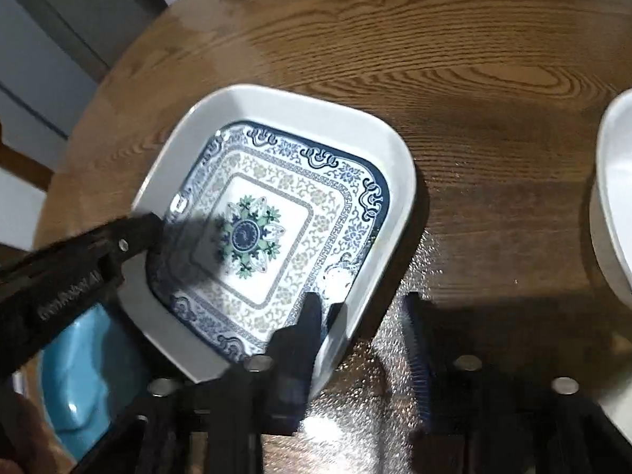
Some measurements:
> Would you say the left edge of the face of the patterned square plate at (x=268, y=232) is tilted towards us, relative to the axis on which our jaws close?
No.
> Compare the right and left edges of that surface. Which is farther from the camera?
Left.
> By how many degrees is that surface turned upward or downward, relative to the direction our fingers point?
Up by 32 degrees.
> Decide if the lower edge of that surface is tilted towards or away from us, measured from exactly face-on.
Towards.
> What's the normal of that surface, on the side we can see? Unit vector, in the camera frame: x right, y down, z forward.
(-0.30, -0.24, -0.92)
